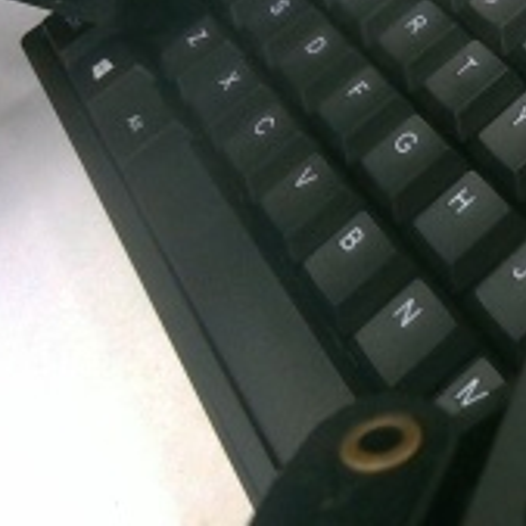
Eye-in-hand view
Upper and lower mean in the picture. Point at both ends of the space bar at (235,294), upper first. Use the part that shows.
(144,146) and (322,435)
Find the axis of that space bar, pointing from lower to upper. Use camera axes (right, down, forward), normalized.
[-0.40, -0.65, 0.65]
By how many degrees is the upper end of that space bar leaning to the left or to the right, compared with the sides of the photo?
32° left
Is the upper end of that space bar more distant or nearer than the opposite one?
more distant
